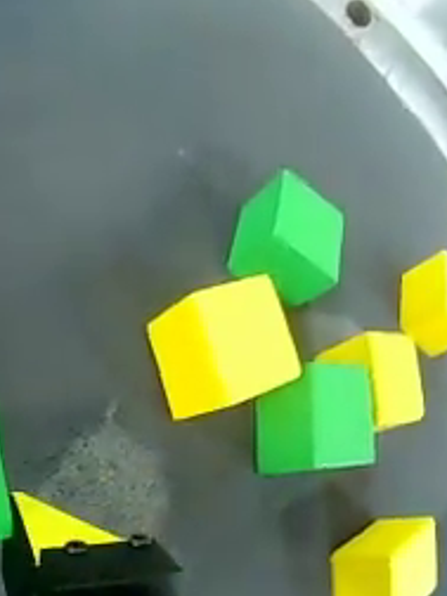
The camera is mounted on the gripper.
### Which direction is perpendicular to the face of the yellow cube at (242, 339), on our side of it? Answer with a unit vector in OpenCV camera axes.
[0.54, -0.31, -0.79]

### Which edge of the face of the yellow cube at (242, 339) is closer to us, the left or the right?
Left.

